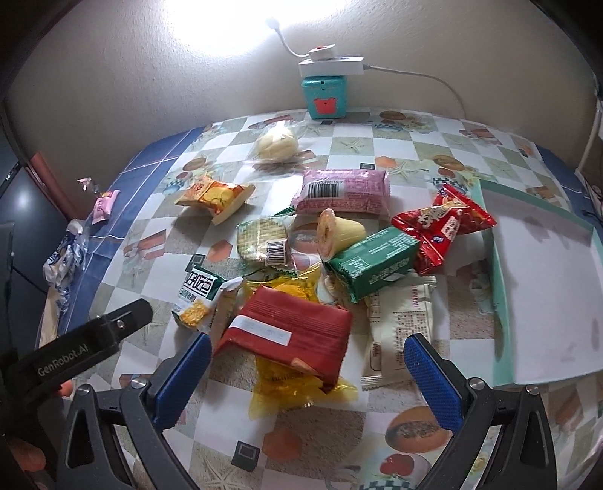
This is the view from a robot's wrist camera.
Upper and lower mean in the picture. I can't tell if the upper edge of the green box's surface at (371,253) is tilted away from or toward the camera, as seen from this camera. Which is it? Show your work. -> Normal (right, down, forward): (-0.29, -0.84, -0.46)
Result: away from the camera
